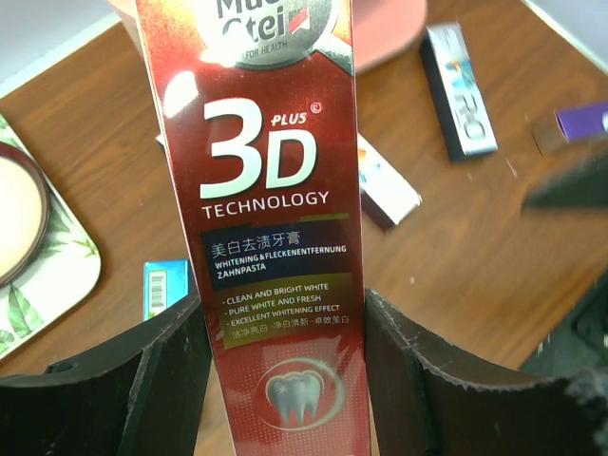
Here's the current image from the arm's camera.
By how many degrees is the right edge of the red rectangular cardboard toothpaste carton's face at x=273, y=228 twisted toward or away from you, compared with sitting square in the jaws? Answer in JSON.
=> {"direction": "away", "degrees": 5}
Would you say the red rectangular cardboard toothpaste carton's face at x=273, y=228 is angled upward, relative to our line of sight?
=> No
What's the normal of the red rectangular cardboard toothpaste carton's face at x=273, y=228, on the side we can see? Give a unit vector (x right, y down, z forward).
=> x=0.08, y=0.31, z=-0.95
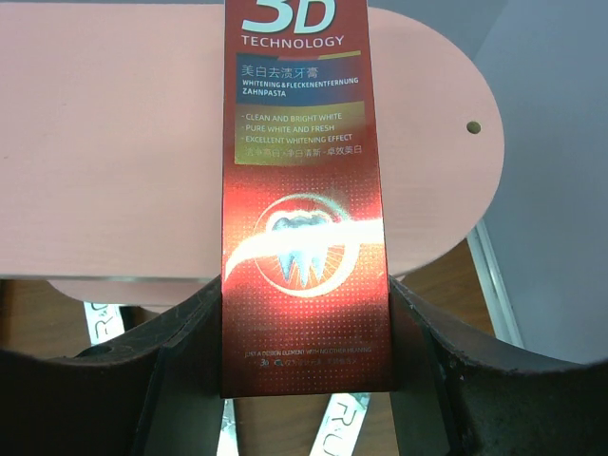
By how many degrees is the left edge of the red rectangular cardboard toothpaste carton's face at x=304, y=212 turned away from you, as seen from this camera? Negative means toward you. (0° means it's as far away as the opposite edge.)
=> 0
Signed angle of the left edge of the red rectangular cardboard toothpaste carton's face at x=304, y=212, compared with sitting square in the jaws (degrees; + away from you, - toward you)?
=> -1
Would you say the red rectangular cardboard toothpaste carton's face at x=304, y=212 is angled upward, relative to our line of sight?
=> Yes
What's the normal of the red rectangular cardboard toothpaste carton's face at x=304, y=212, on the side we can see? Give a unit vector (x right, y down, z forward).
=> x=0.00, y=-0.22, z=-0.98
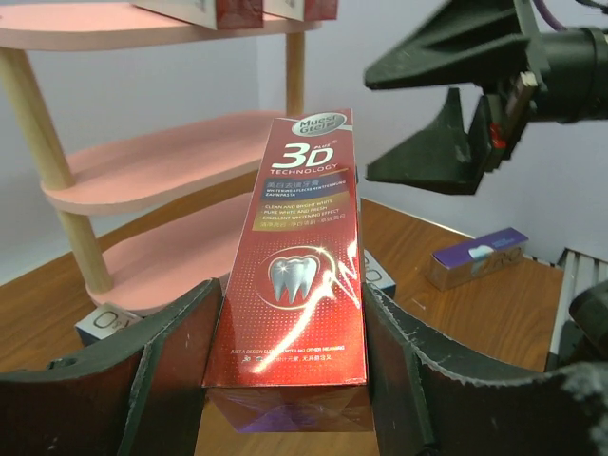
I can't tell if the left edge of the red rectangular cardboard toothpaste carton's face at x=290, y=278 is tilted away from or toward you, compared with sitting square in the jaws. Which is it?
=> Away
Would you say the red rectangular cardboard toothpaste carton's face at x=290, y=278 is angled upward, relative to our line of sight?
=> Yes
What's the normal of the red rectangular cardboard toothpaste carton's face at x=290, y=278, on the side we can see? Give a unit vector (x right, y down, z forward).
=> x=-0.16, y=-0.73, z=-0.67
